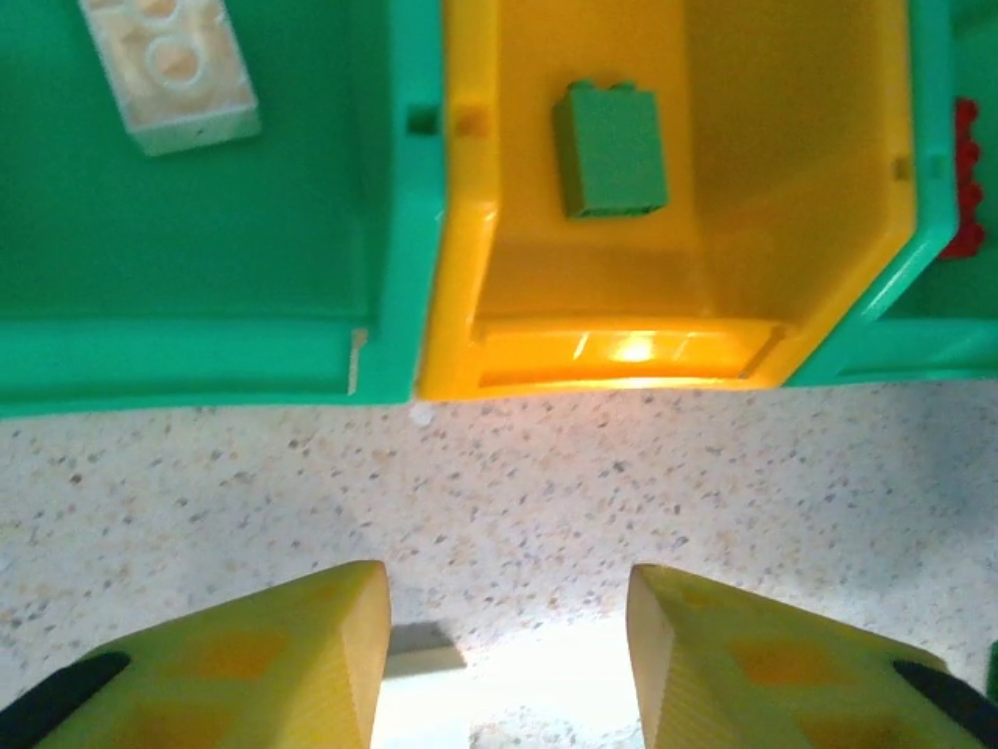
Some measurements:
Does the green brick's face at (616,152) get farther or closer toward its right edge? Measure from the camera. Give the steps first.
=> Normal (right, down, forward): (0.28, -0.02, -0.96)
Result: farther
